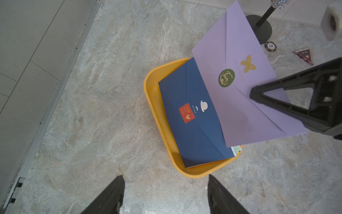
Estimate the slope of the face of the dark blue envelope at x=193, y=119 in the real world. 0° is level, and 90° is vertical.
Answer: 44 degrees.
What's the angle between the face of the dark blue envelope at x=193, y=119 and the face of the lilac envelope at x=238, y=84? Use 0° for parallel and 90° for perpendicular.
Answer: 12 degrees.
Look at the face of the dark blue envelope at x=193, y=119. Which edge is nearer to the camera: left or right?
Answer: Right.
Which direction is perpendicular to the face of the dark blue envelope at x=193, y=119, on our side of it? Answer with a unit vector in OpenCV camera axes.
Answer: (-0.57, 0.01, -0.82)
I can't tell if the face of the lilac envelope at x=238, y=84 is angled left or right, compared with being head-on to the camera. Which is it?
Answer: Left.
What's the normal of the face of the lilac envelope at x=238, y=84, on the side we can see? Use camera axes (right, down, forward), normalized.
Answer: (-0.72, 0.09, -0.69)
